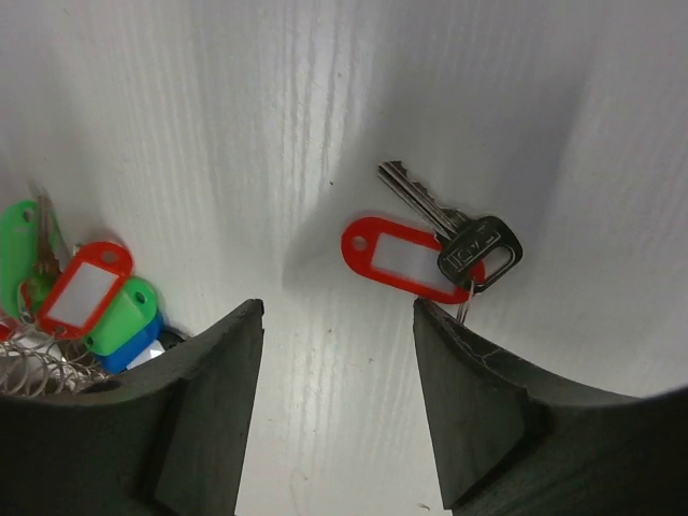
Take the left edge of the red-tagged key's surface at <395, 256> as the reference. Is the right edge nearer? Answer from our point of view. Yes.
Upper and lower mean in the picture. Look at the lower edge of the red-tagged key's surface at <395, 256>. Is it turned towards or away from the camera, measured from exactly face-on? Away.
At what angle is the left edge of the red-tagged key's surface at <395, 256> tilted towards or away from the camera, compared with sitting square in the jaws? 15 degrees away.
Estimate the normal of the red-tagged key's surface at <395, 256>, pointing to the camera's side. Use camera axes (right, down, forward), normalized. (-0.25, 0.48, -0.84)
